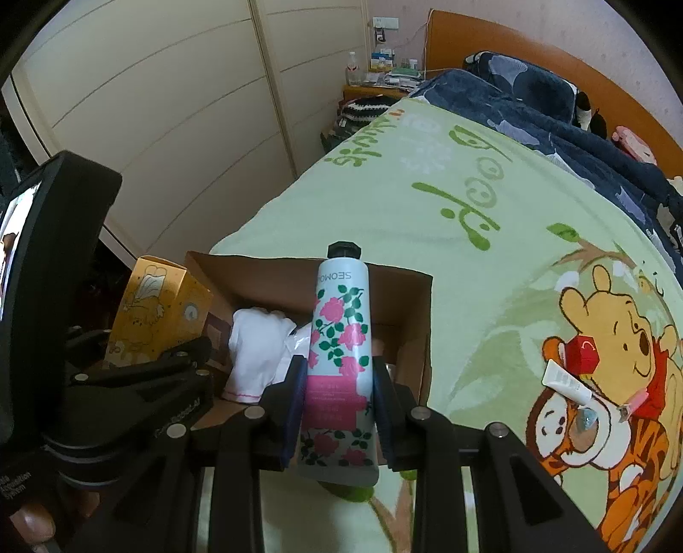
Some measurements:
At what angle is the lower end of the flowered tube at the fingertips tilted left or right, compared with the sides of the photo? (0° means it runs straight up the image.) Left by 2°
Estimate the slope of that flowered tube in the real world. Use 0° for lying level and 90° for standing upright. 6°
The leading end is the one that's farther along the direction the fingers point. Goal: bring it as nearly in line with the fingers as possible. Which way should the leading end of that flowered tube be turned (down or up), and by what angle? Turn it down by 54°
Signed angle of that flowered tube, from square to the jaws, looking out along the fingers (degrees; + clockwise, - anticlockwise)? 3
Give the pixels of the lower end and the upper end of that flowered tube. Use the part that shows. (335, 487) and (343, 241)
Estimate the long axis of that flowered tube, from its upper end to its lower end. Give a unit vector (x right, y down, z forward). (-0.03, 0.91, -0.42)
